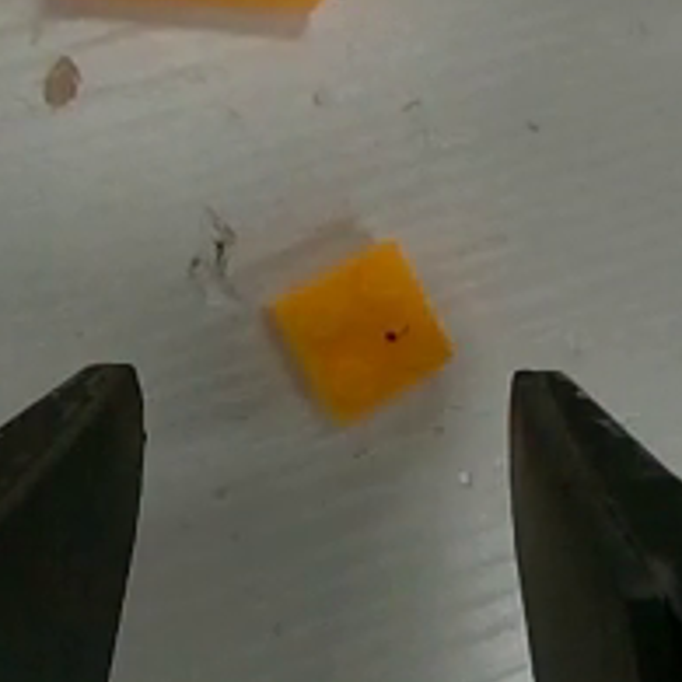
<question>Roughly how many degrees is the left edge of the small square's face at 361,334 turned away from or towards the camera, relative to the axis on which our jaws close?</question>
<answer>12 degrees towards the camera</answer>
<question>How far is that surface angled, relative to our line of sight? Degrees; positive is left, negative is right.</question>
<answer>-10</answer>
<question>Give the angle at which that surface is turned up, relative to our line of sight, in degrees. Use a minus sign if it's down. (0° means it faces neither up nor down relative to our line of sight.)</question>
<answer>2</answer>
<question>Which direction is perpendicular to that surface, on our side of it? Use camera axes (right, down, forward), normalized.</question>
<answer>[0.16, -0.03, -0.99]</answer>
